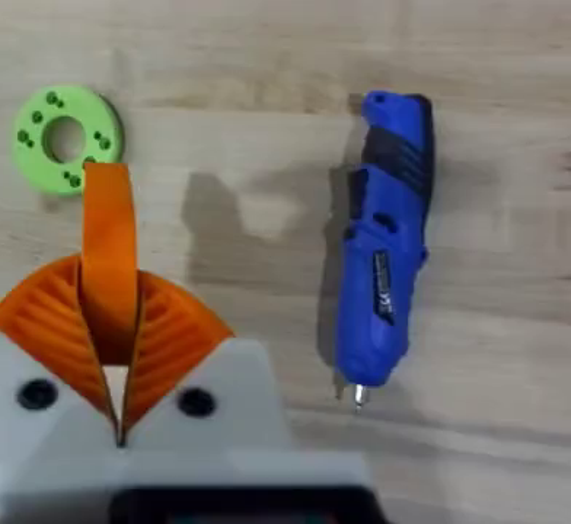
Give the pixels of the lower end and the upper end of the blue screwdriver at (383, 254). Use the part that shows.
(359, 410) and (407, 92)
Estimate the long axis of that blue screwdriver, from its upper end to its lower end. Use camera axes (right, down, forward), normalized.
(-0.14, 0.99, -0.01)
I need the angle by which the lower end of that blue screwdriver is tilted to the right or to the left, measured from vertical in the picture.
left by 9 degrees
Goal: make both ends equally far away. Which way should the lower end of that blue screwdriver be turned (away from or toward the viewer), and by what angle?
turn it away from the viewer by 3 degrees
